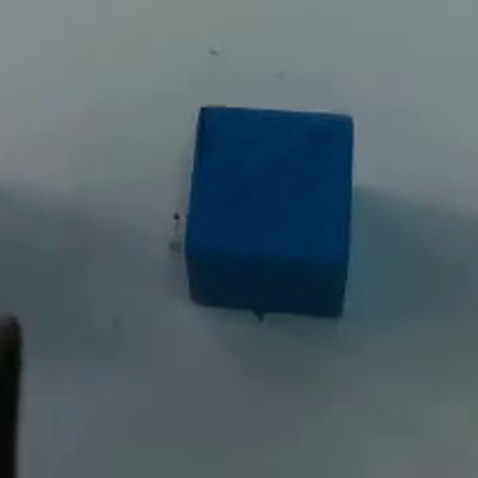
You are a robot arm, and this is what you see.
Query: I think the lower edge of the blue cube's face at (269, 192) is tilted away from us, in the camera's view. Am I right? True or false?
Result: False.
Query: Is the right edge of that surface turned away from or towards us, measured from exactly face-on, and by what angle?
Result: 0 deg.
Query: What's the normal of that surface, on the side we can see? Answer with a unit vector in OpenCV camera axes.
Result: [-0.02, -0.39, -0.92]
